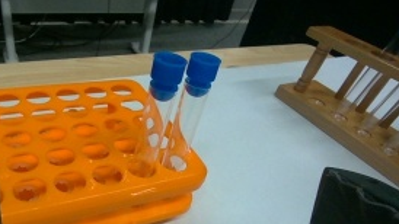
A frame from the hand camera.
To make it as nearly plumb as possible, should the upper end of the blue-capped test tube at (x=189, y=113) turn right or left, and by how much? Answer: 0 degrees
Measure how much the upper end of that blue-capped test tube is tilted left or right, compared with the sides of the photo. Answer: 18 degrees right
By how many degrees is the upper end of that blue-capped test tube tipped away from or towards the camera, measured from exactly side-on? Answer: 31 degrees towards the camera
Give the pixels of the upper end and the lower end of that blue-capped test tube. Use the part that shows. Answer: (x=208, y=53) and (x=171, y=169)
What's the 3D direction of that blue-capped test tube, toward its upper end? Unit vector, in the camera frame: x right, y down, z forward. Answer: x=0.27, y=-0.83, z=-0.48
